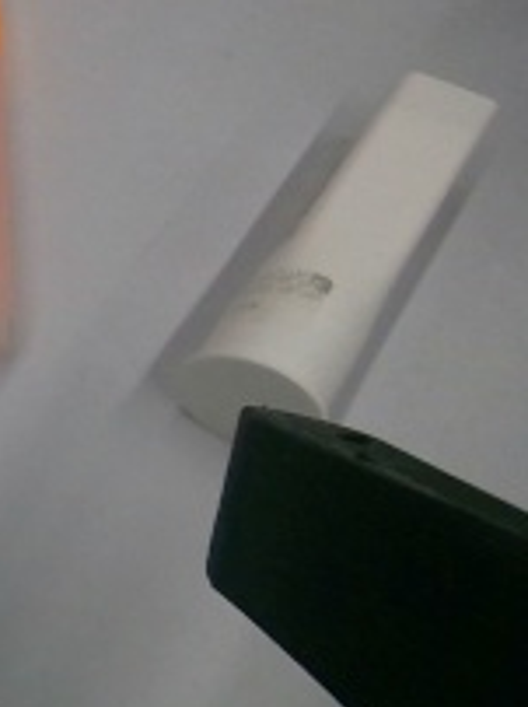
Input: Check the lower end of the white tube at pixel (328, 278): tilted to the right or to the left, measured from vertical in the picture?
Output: to the left
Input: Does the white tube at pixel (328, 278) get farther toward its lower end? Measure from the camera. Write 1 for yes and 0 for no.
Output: 0
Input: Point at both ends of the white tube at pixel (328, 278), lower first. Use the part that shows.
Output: (223, 434) and (460, 86)
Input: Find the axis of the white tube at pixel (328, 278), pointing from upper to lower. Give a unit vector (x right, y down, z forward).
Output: x=-0.39, y=0.69, z=-0.61
